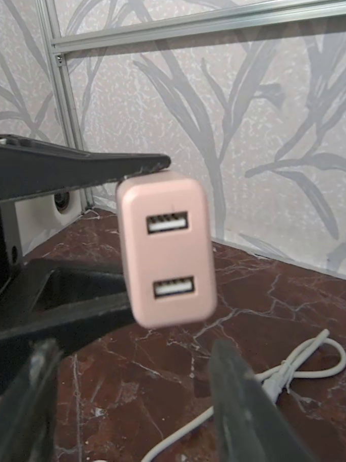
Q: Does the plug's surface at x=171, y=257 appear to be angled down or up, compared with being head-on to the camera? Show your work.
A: Normal (right, down, forward): x=0.14, y=0.25, z=-0.96
Result: down
